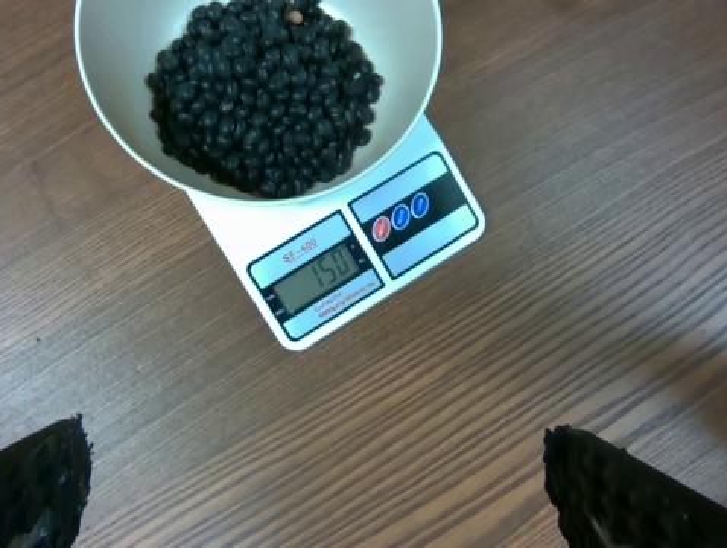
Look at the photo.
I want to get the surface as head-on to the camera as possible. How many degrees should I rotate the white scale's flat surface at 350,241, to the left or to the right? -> turn it 9 degrees to the left
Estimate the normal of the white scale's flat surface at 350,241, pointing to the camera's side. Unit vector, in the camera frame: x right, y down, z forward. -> [0.19, 0.02, -0.98]
